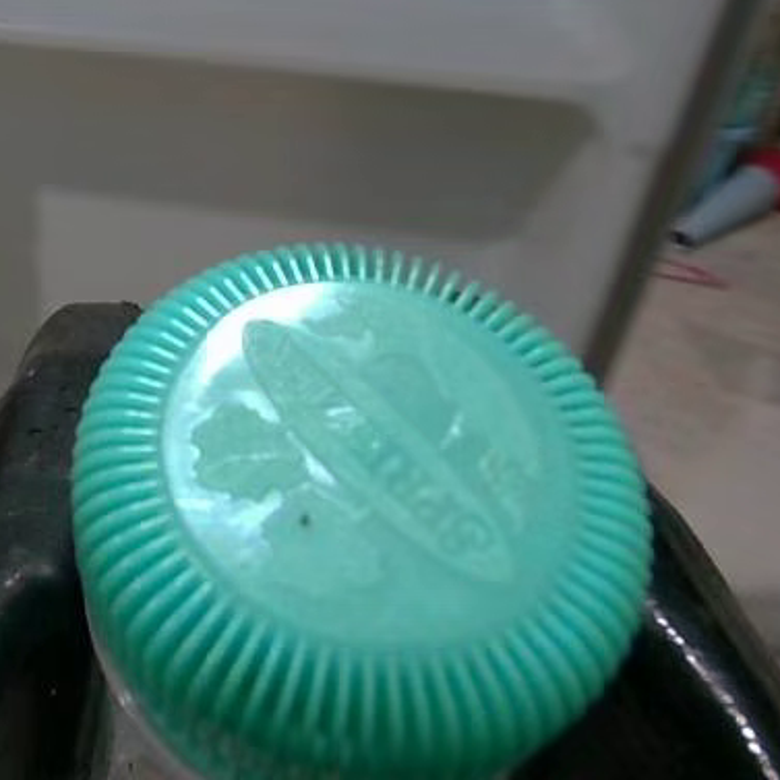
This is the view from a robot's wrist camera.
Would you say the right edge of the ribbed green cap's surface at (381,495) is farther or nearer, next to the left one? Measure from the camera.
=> farther
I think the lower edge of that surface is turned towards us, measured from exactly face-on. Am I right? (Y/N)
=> Y
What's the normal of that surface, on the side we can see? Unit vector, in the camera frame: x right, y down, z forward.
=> x=0.30, y=-0.30, z=-0.91
